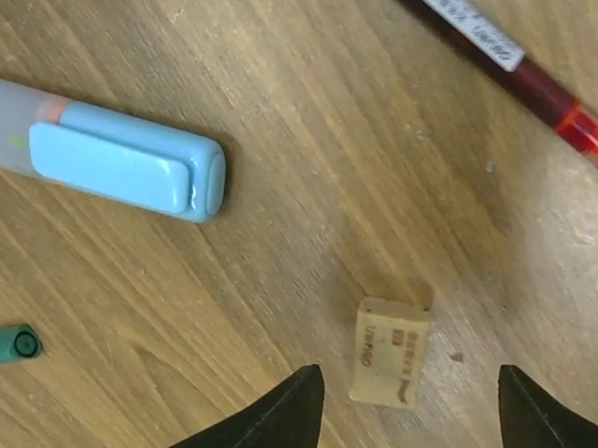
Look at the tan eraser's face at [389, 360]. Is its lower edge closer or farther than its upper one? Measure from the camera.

farther

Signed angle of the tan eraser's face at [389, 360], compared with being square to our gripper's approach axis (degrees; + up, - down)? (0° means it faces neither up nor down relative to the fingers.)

24

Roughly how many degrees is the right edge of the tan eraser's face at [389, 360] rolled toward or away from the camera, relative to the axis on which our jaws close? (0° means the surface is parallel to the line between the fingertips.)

2° toward the camera

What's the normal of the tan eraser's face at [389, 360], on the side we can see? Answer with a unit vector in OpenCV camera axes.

[-0.26, 0.29, -0.92]

